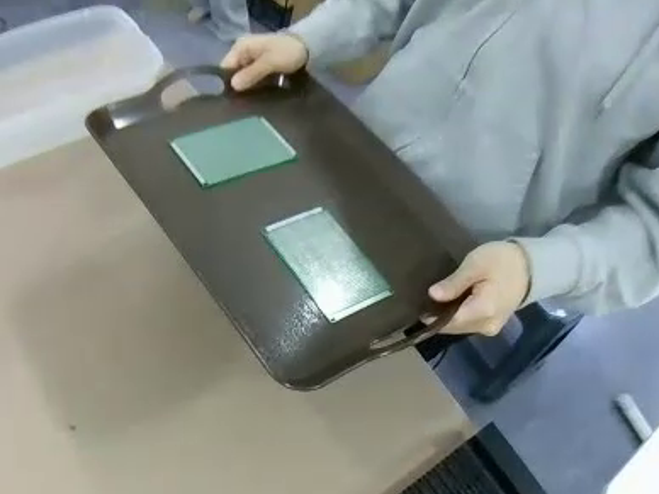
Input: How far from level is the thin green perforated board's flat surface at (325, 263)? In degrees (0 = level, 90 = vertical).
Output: 3°
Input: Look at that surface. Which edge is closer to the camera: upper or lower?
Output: lower
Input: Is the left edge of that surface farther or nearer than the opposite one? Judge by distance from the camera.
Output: nearer
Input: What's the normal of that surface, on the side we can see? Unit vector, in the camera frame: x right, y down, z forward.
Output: x=0.25, y=-0.63, z=-0.74
